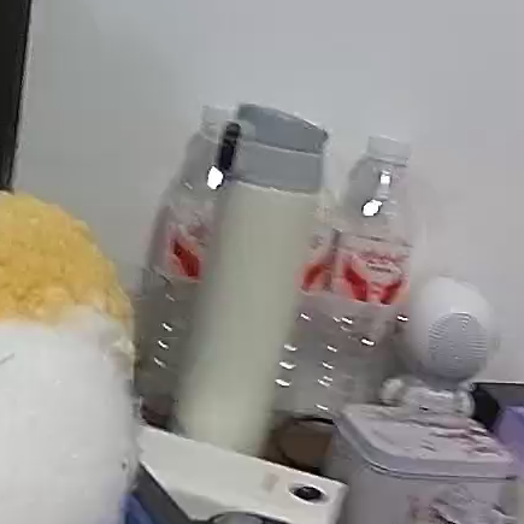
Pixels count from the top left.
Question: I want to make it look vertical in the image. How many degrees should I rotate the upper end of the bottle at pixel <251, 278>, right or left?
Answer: Turn it 12 degrees left.

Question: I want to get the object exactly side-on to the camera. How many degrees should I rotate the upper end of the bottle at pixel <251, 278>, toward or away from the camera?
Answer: Turn it 13 degrees away from the camera.

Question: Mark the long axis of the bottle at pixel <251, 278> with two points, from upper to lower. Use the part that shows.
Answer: <281, 109> and <213, 445>

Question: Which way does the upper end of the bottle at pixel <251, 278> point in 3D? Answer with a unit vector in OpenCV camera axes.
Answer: [0.20, -0.96, -0.20]

